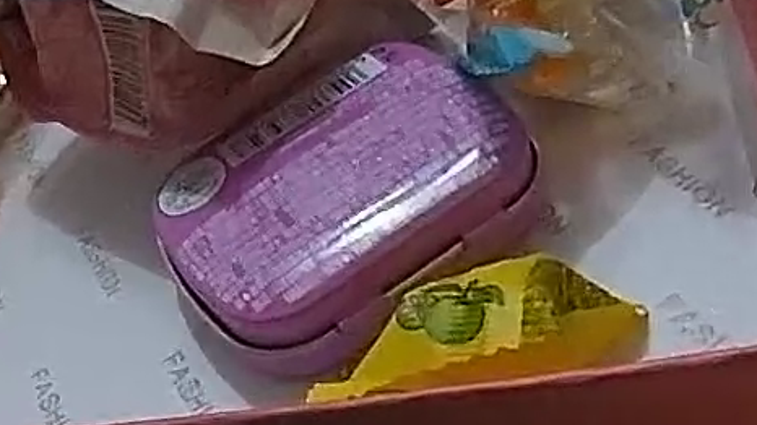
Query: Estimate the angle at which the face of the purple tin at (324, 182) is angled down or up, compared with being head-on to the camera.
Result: up by 44°
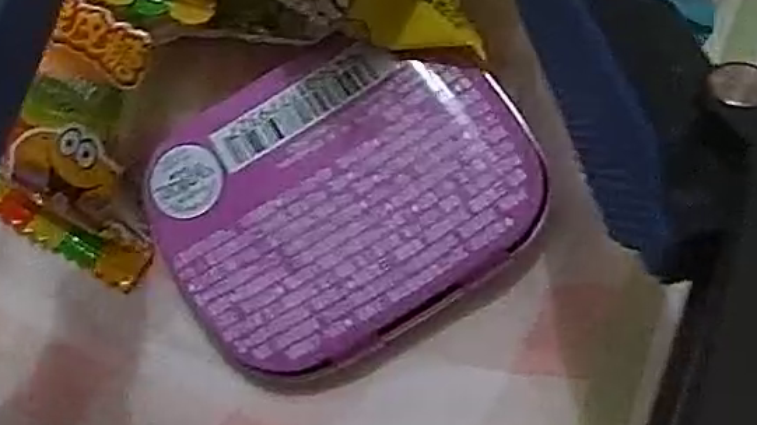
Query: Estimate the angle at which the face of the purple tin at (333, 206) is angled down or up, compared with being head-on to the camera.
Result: up by 7°
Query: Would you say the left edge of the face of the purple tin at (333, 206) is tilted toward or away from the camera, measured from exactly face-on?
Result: away
